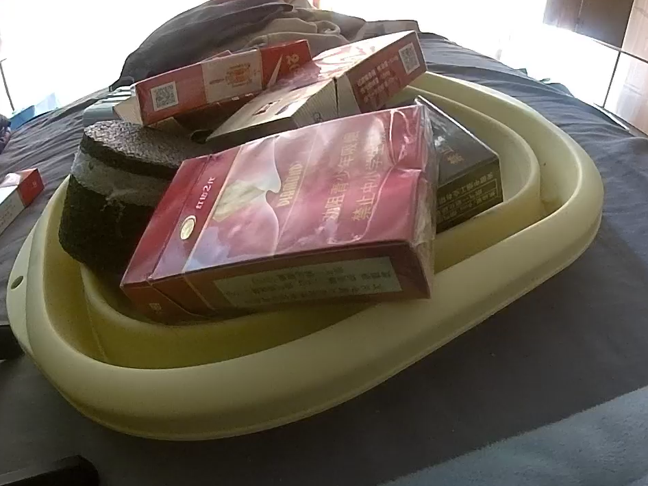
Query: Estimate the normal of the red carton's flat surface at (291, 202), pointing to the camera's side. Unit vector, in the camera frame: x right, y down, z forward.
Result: x=-0.31, y=-0.67, z=-0.67
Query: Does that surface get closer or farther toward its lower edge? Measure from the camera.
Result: Closer.
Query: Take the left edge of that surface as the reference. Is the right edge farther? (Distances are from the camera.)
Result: No.
